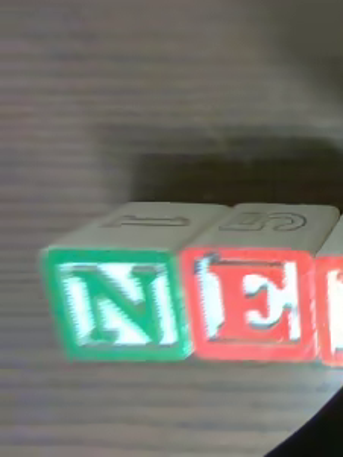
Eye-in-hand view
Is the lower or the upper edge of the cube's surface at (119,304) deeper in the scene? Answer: Lower
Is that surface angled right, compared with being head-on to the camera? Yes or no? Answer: No
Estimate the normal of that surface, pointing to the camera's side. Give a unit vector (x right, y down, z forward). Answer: (-0.47, 0.37, -0.80)
